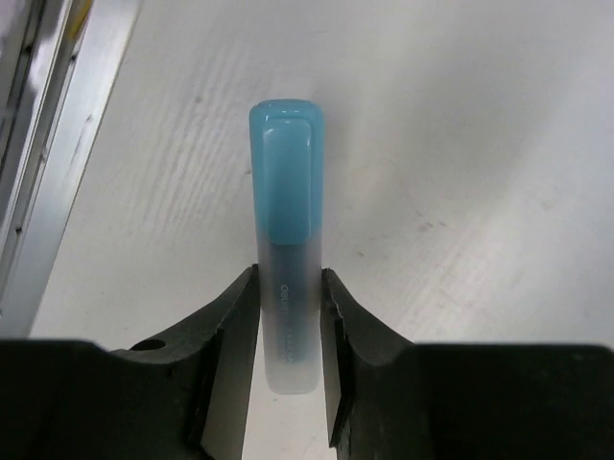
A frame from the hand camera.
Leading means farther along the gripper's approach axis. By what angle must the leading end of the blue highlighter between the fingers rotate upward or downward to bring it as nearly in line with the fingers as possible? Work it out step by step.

Ends: upper 288,100; lower 290,393
Axis, lower to upper (right, down, forward): [0.01, -0.90, -0.43]
Fingers: [0.01, -0.77, 0.64]
Result: Turn it 65° down

